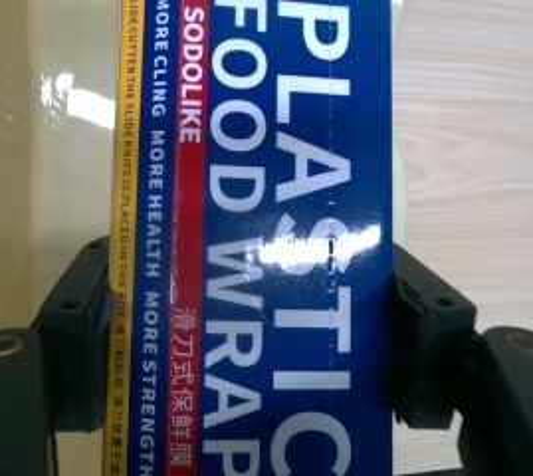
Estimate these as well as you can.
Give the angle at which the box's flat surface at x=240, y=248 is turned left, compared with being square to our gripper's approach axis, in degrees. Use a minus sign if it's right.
-3
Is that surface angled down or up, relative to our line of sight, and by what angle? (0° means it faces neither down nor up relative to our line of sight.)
3 deg up.
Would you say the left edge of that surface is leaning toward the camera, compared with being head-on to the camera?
Yes.
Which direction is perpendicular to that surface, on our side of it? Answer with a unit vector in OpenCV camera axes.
(0.22, -0.07, -0.97)
